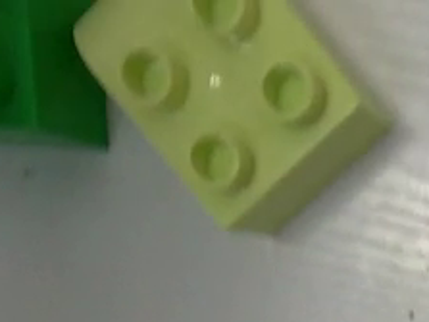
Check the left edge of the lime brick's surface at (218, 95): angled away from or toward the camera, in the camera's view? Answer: away
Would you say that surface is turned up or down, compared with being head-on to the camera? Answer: up
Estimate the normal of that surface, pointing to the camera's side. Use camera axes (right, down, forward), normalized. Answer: [-0.45, -0.12, -0.89]
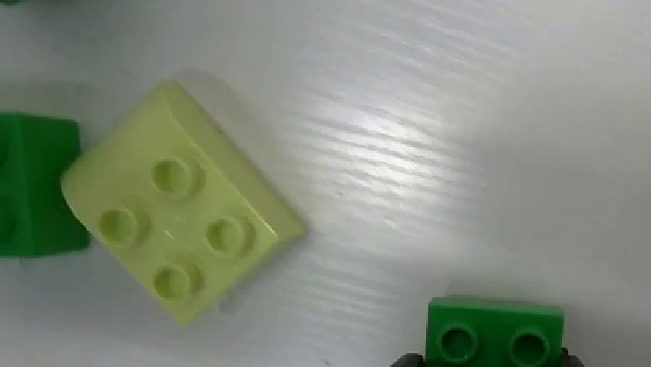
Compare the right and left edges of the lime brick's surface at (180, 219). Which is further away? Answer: left
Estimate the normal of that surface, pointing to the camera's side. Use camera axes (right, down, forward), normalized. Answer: [-0.25, 0.00, -0.97]
